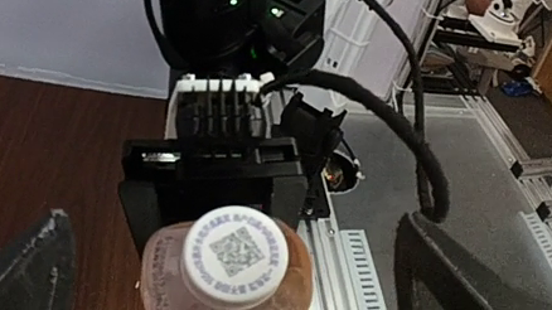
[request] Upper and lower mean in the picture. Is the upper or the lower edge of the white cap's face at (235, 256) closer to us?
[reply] the lower edge
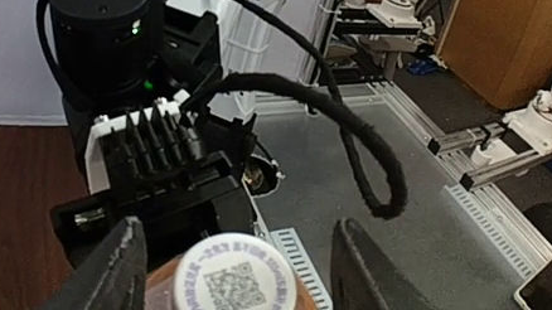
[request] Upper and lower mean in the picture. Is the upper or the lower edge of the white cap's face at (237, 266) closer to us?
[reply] the lower edge
